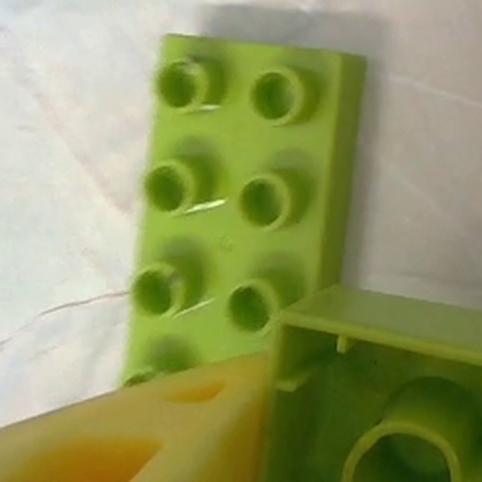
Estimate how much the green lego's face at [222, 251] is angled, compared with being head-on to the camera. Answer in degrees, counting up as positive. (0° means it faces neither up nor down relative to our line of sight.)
-10

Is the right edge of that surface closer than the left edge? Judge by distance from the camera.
Yes

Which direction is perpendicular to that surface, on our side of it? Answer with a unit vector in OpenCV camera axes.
x=-0.52, y=0.14, z=-0.84

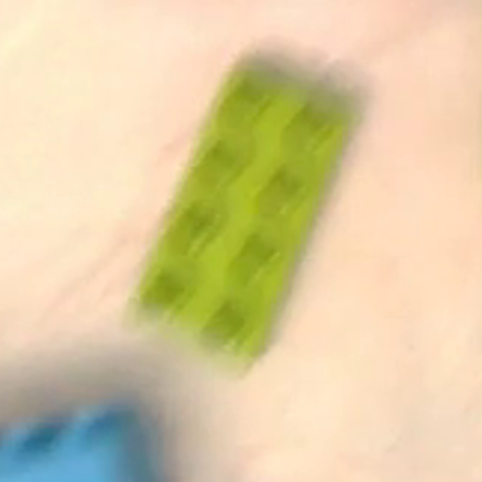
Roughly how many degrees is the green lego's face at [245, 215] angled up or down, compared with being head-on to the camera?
Up by 1 degree

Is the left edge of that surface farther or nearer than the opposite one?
Farther

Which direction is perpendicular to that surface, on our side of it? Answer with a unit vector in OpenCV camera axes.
x=-0.23, y=0.00, z=-0.97

